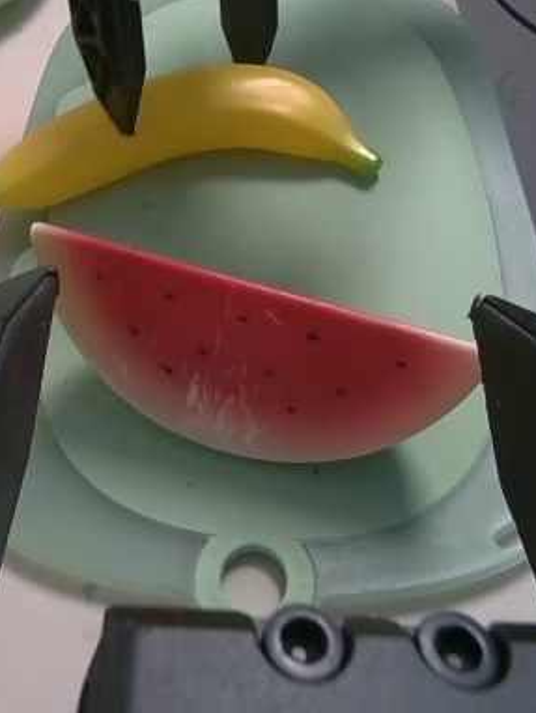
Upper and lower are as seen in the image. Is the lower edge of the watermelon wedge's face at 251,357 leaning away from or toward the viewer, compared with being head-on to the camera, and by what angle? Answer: 37° away
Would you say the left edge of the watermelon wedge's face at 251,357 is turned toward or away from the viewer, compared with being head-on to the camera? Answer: away
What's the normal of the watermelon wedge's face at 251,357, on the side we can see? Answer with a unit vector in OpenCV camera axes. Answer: [-0.24, 0.58, -0.78]
